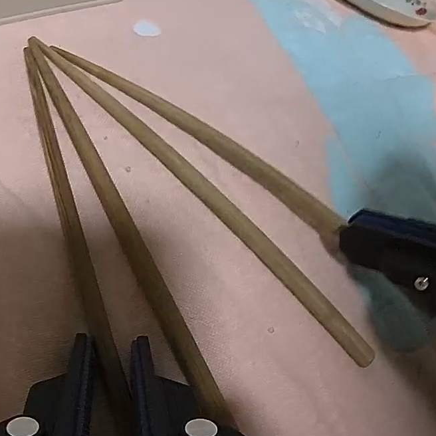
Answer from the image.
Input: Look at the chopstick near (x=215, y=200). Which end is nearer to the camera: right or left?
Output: right
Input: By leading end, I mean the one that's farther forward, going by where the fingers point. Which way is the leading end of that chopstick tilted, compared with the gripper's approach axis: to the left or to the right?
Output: left
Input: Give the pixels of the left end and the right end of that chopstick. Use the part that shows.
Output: (x=45, y=51) and (x=369, y=364)
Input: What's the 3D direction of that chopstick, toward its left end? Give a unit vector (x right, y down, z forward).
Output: (-0.69, -0.68, 0.26)
